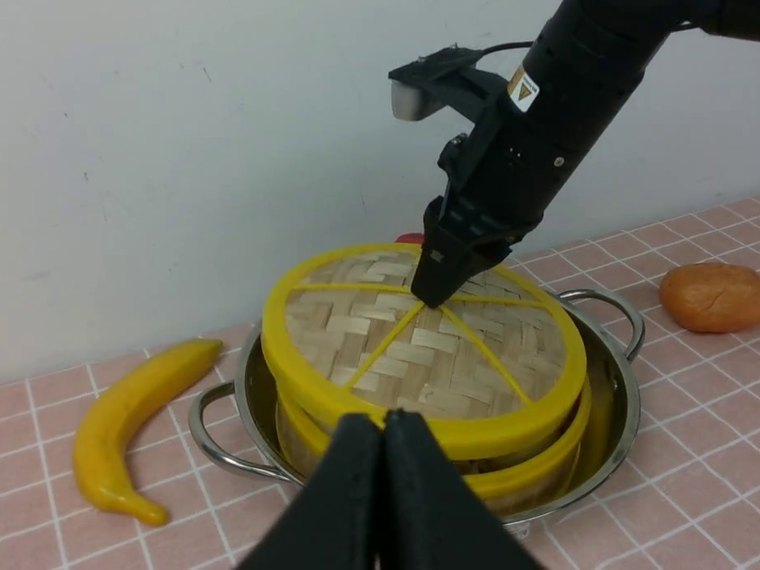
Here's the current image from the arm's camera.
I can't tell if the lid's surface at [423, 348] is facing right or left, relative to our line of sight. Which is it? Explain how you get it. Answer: Normal (right, down, forward): [0.11, -0.75, -0.66]
Result: right
